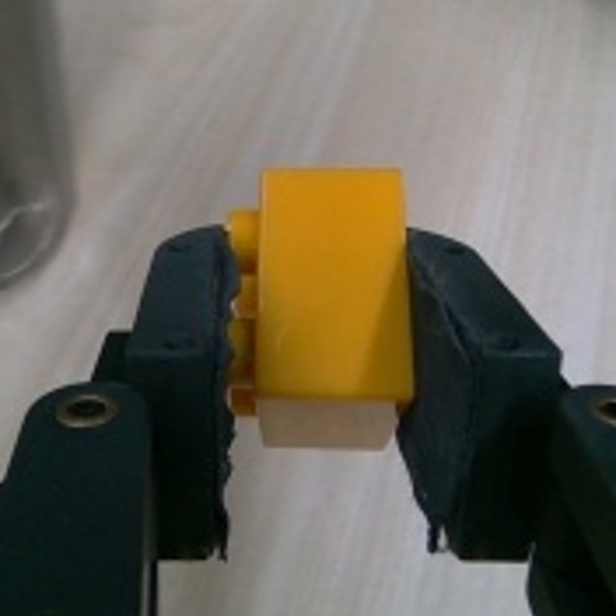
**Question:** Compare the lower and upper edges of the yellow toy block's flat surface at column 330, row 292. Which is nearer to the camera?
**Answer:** the lower edge

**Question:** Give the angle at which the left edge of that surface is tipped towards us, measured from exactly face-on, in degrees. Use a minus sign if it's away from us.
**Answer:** 3

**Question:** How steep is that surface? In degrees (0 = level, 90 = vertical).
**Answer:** 10 degrees

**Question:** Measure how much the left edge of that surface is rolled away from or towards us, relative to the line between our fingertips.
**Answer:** 3 degrees away from us

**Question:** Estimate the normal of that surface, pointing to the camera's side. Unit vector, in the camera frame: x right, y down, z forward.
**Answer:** (0.02, -0.30, -0.96)

